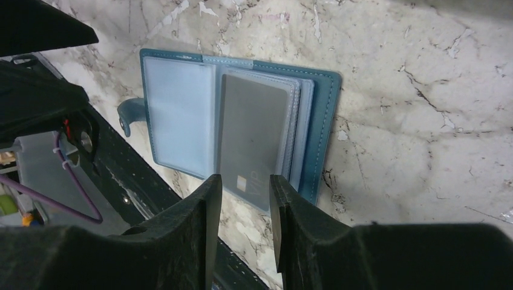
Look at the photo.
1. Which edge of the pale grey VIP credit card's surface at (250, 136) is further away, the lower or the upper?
Lower.
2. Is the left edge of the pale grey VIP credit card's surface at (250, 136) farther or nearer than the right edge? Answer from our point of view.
Farther.
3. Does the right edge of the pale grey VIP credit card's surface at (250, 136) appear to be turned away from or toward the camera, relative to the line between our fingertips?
Toward.
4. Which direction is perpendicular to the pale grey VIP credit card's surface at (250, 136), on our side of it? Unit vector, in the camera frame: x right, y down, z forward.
[-0.61, 0.25, -0.76]
